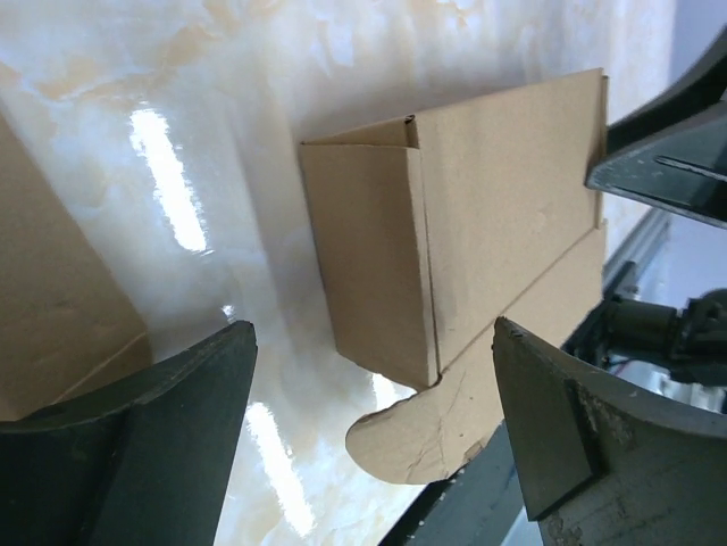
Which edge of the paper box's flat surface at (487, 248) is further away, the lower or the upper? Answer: Lower
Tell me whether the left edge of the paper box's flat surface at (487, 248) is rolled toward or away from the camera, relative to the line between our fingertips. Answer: Toward
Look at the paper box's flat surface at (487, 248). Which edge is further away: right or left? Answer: Right
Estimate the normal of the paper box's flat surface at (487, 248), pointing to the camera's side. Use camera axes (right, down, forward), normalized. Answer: [0.72, 0.13, -0.68]
